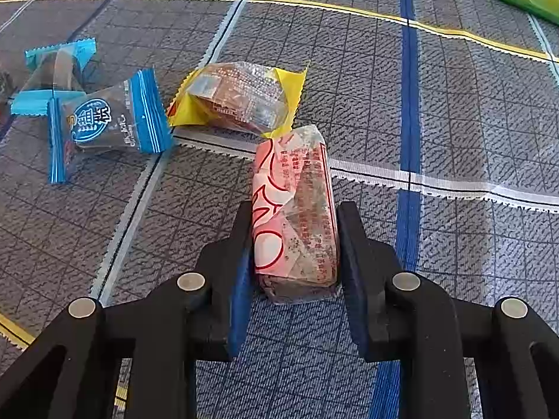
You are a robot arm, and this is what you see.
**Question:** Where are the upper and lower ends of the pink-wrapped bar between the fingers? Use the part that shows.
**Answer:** x=291, y=126 and x=297, y=302

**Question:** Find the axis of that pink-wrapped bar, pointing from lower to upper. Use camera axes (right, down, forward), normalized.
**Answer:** (-0.02, -0.94, 0.34)

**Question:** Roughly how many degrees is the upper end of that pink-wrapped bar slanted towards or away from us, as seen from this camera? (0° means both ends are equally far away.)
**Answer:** Away from us by 20°.

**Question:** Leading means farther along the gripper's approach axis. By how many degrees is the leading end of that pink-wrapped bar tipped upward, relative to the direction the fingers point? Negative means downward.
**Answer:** 41

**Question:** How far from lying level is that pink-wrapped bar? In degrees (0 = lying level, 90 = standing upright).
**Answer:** 5°.

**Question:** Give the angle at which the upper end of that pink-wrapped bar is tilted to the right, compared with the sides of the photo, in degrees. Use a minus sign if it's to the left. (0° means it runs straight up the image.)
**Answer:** -2

